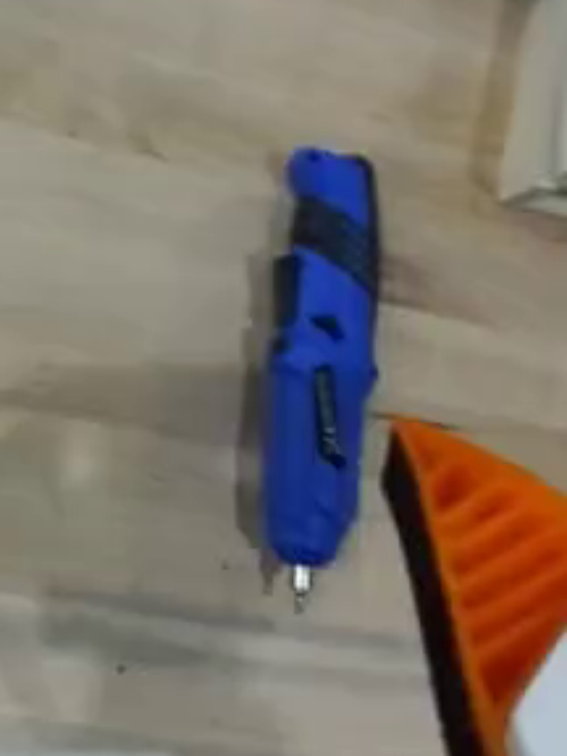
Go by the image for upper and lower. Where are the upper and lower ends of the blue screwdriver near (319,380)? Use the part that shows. (343,149) and (296,610)
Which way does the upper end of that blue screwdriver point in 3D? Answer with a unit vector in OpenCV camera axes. x=0.10, y=-0.99, z=0.11
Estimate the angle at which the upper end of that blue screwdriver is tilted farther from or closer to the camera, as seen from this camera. Farther from the camera by 7 degrees
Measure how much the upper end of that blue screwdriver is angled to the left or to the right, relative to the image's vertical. To the right by 6 degrees
